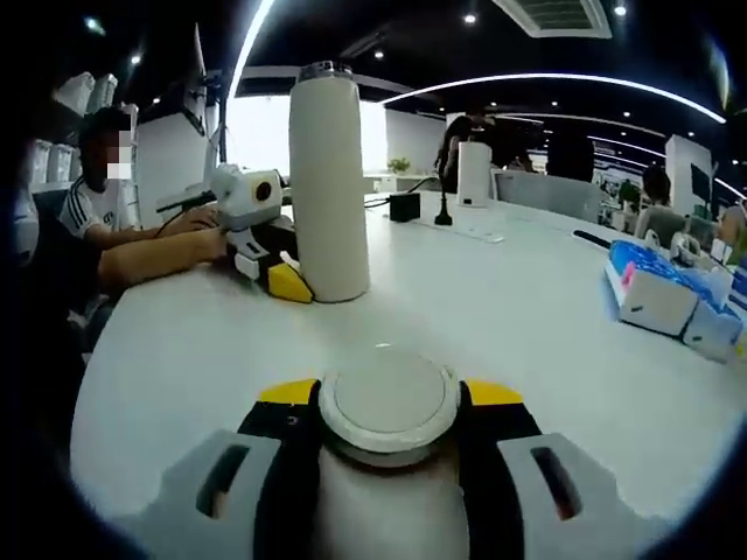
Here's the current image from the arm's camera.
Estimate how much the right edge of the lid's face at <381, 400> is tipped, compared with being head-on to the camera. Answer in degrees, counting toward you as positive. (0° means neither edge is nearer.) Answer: 0
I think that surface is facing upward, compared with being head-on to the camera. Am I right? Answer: yes
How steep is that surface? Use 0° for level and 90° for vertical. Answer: 11°
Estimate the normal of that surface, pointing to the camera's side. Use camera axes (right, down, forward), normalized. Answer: [-0.02, -0.81, -0.59]
